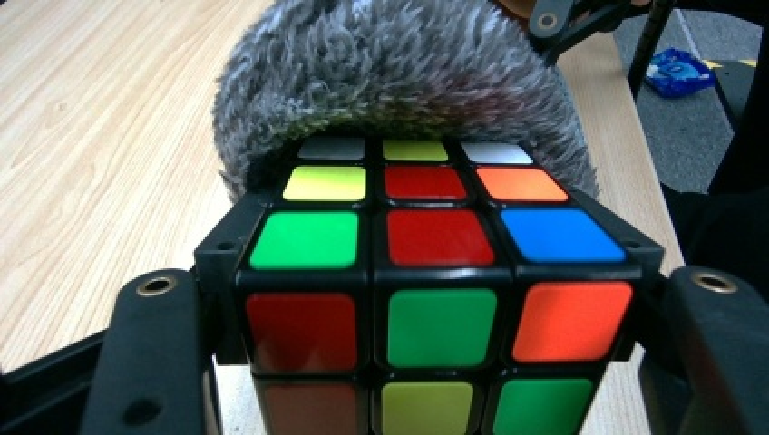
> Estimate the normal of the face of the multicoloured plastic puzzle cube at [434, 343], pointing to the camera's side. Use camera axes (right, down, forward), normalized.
x=0.02, y=0.47, z=-0.89
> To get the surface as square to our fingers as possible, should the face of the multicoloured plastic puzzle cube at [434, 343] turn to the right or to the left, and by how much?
turn it 1° left
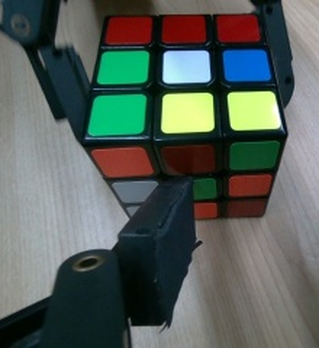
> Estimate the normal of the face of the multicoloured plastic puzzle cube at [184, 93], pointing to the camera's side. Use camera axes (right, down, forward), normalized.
x=-0.21, y=-0.41, z=-0.89
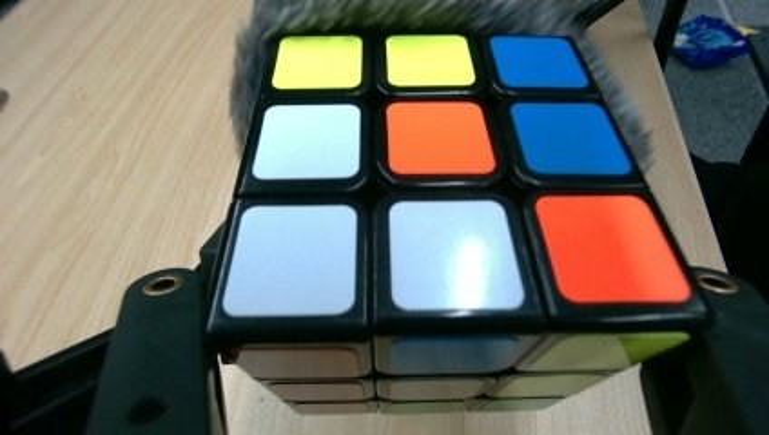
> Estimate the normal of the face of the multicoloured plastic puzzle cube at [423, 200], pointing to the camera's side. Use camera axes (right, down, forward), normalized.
x=-0.05, y=-0.51, z=-0.86
